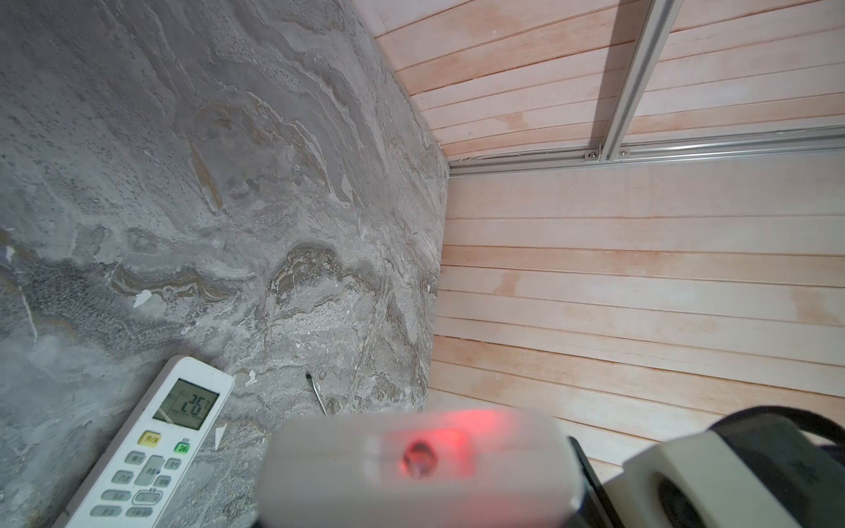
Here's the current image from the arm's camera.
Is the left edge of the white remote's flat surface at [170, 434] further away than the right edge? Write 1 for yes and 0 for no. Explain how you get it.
Normal (right, down, forward): x=0.92, y=0.05, z=-0.40
Result: 0
